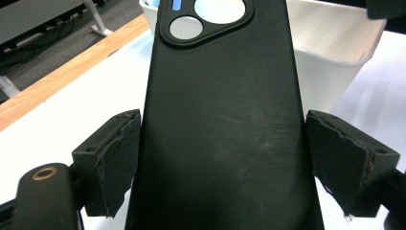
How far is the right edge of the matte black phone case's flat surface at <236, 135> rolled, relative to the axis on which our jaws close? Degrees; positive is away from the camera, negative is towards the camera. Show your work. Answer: Normal (right, down, forward): x=0.03, y=-0.33, z=-0.94
Line between the fingertips: x=1.00, y=0.00, z=0.00
Result: 2
